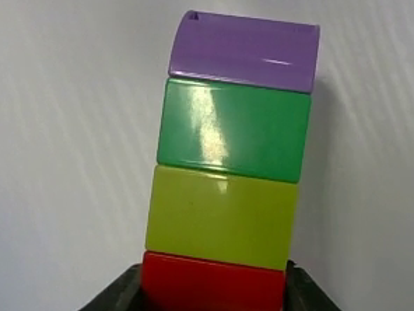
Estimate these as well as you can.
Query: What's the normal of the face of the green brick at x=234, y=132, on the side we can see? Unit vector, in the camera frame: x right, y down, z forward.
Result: (-0.14, -0.09, -0.99)
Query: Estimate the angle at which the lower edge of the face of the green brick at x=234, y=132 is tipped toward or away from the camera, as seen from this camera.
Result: 7° toward.
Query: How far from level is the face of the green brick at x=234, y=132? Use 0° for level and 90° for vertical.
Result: 4°.
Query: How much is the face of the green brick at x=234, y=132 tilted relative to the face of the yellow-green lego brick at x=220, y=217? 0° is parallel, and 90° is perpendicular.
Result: 2°.
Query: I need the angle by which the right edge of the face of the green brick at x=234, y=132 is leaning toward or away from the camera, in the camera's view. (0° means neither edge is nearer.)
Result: 5° toward.
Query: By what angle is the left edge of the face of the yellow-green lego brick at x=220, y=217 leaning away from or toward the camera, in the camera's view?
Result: 6° away.
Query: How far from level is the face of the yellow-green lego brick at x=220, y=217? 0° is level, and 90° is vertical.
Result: 5°.
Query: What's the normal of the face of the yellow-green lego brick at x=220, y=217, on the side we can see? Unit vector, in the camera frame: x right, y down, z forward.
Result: (-0.12, -0.07, -0.99)
